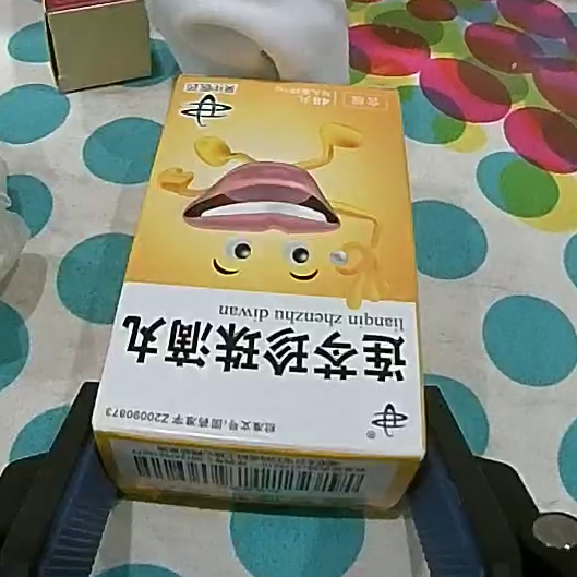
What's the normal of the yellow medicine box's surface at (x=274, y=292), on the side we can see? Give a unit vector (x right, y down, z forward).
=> (0.04, -0.55, -0.83)
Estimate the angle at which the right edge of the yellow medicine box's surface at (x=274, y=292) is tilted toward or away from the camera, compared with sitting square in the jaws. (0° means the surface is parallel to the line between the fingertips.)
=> 0°
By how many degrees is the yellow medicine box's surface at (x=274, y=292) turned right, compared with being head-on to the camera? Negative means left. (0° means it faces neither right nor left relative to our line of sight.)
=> 2
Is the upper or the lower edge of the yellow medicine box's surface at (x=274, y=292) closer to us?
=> lower
